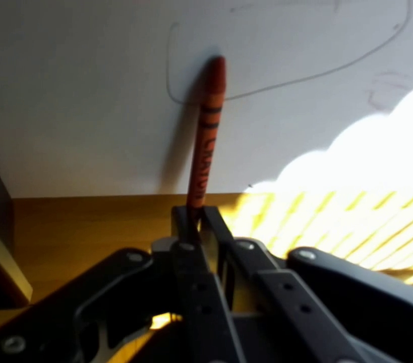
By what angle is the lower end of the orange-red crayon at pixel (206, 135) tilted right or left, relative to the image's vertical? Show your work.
Ends: lower (193, 209); upper (220, 56)
Result: 10 degrees left
